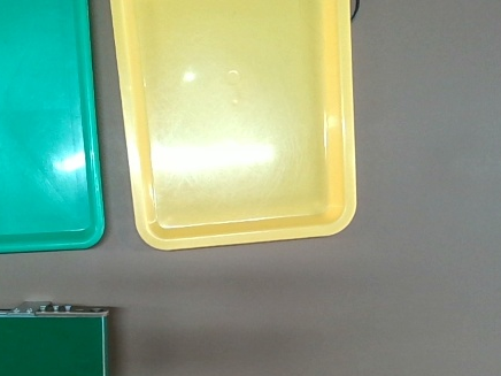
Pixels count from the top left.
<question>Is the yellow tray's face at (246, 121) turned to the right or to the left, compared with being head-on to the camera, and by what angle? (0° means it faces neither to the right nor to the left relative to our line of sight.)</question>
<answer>7° right</answer>
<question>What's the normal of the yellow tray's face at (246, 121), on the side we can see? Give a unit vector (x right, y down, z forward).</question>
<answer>[0.13, -0.03, -0.99]</answer>
